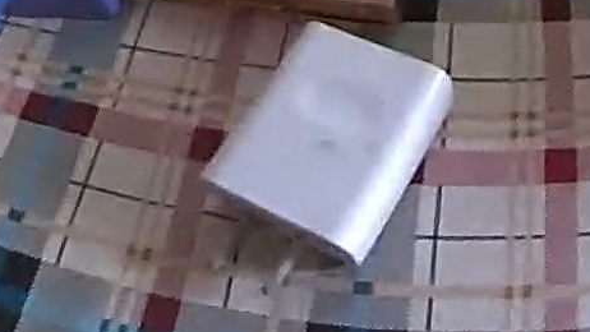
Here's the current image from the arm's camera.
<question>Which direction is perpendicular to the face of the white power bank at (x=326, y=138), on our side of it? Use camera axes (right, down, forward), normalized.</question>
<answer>(-0.14, -0.32, -0.94)</answer>
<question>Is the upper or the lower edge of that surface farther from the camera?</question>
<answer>upper</answer>
